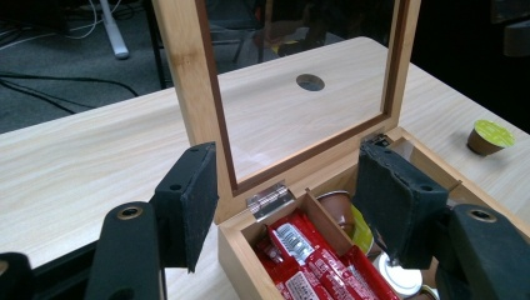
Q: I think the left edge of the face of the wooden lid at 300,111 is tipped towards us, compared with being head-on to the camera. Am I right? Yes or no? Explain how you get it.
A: Normal (right, down, forward): x=0.59, y=0.36, z=-0.72
Result: Yes.
